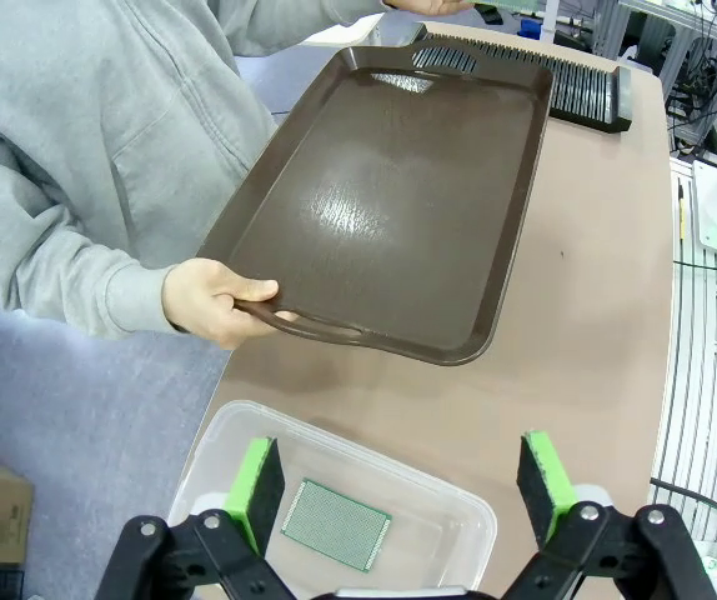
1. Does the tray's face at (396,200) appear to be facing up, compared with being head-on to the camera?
Yes.
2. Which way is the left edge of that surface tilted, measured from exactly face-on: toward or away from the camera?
Away.
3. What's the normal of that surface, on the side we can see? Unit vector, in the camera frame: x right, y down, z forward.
x=-0.25, y=-0.42, z=-0.87
